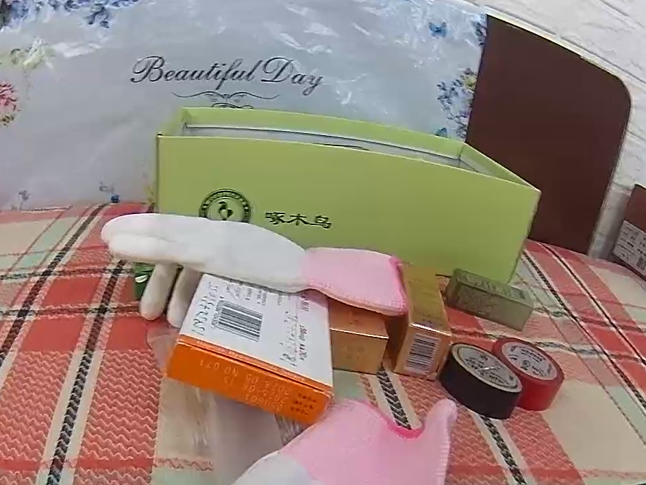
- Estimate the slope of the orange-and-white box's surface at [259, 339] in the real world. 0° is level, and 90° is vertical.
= 15°.
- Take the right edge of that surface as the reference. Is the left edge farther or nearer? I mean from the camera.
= Nearer.
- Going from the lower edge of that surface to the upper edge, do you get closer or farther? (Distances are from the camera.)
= Farther.
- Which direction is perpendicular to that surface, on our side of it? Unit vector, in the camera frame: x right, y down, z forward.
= x=0.41, y=-0.86, z=-0.30
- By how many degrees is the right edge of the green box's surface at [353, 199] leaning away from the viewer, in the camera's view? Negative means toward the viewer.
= 11
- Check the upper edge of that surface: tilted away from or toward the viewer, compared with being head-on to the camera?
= Toward.
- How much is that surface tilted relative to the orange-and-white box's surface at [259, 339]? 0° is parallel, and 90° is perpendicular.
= 89°.
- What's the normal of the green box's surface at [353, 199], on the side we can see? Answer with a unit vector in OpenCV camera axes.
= x=0.13, y=0.41, z=-0.90
